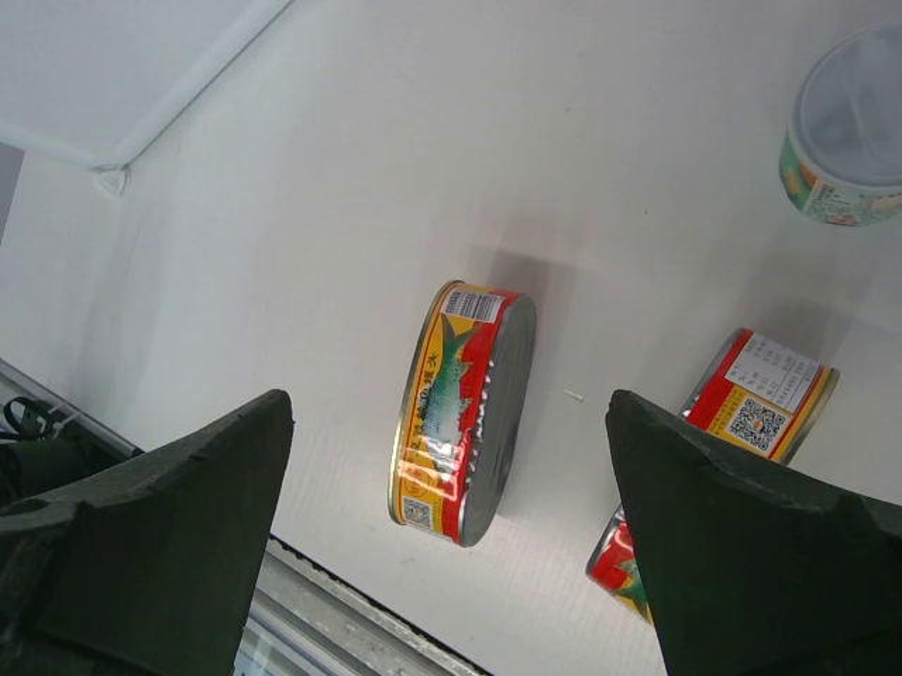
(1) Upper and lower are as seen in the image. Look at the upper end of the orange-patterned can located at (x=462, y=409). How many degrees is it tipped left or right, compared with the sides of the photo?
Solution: right by 11°
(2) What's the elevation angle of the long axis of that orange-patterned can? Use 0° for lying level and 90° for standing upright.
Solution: 1°
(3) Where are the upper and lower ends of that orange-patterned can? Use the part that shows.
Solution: (x=487, y=286) and (x=436, y=539)
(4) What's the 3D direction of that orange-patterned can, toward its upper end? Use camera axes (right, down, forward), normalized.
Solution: (0.20, -0.98, -0.01)
